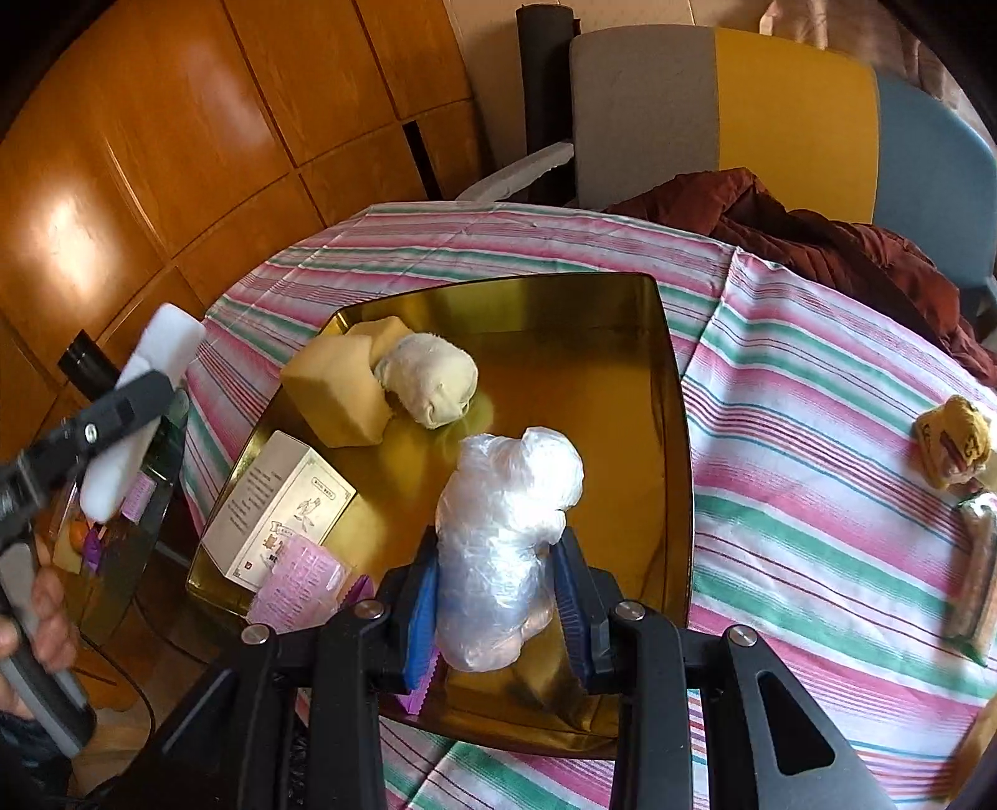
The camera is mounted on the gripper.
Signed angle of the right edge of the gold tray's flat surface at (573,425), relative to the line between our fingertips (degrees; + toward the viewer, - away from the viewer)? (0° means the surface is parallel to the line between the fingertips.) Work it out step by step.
Normal (right, down, forward): [-0.23, -0.63, -0.74]
Line between the fingertips: [1.00, 0.00, 0.01]
Result: 14
